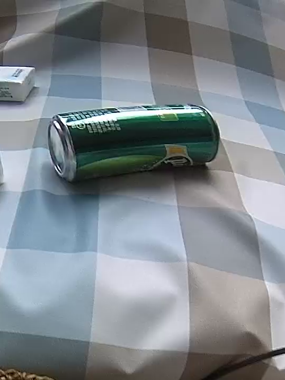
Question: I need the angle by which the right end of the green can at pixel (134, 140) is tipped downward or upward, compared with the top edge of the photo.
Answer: Up by 8 degrees

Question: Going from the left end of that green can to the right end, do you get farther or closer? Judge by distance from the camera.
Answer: Farther

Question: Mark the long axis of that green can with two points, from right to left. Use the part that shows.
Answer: (218, 131) and (50, 155)

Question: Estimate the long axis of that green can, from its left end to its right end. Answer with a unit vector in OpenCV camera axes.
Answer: [0.88, -0.20, 0.43]

